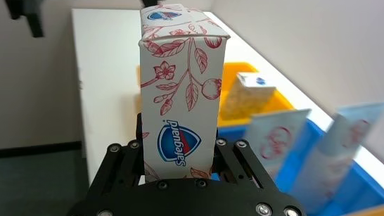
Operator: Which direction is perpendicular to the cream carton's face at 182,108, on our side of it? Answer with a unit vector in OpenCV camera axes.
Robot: [0.17, 0.50, -0.85]
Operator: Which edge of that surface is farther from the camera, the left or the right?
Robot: Right.
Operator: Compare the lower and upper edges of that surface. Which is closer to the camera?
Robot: Upper.
